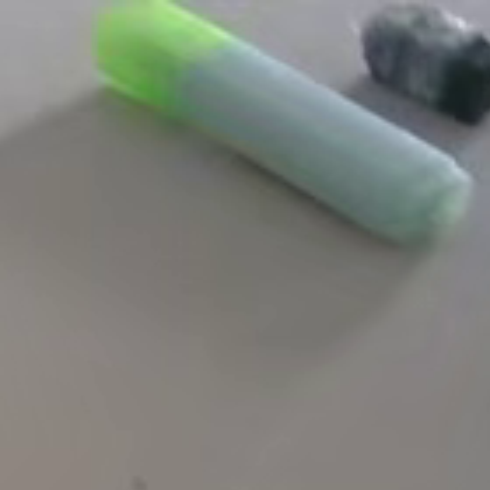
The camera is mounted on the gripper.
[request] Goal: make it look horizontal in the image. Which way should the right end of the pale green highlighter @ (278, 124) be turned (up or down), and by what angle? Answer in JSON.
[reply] {"turn": "up", "degrees": 26}
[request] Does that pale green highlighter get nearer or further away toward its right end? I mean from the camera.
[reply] nearer
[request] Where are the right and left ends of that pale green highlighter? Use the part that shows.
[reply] (462, 214) and (93, 35)
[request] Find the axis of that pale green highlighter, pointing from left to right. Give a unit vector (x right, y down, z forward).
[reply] x=0.78, y=0.41, z=-0.48
